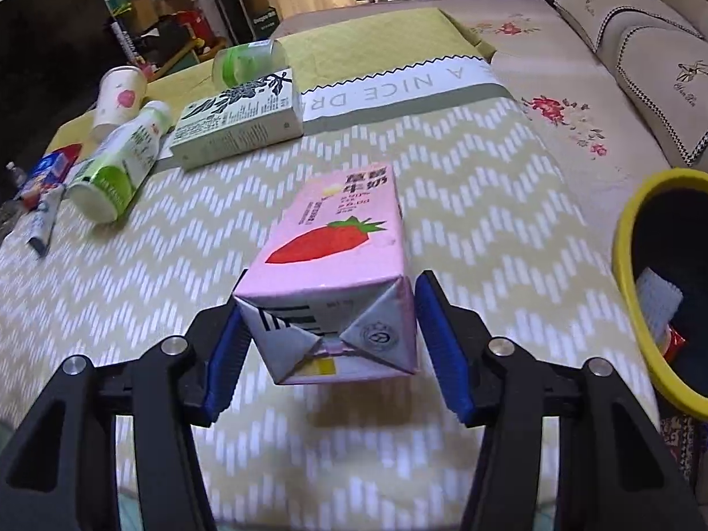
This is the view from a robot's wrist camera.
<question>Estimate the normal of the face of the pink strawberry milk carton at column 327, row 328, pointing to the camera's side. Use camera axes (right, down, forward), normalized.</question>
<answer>x=-0.08, y=0.47, z=-0.88</answer>
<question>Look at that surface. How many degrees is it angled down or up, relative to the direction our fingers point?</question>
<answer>2 degrees down.</answer>
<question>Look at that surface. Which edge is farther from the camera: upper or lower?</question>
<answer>The lower edge.</answer>
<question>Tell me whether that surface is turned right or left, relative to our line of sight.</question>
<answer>Left.</answer>
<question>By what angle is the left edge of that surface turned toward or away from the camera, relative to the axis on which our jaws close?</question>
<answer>7 degrees away from the camera.</answer>
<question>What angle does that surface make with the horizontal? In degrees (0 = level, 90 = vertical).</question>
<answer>59 degrees.</answer>
